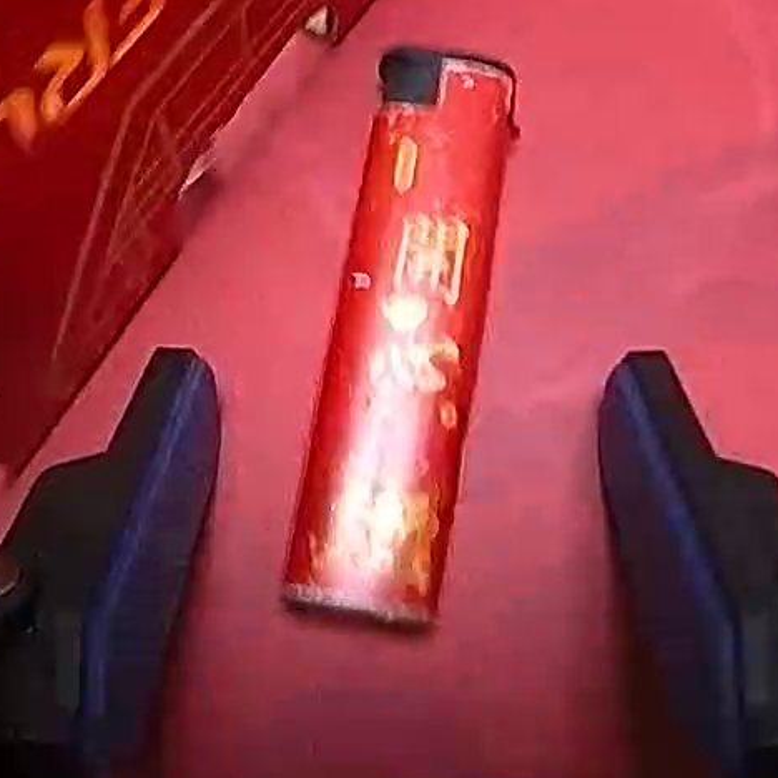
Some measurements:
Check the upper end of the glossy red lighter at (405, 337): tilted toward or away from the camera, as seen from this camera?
Away
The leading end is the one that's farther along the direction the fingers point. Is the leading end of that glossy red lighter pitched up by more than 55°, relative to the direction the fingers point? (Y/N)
N
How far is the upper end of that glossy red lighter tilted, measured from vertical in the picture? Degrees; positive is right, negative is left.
11
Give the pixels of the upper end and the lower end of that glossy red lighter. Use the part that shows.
(458, 50) and (350, 622)
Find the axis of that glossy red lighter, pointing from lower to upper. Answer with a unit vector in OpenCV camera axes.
x=0.18, y=-0.95, z=0.27
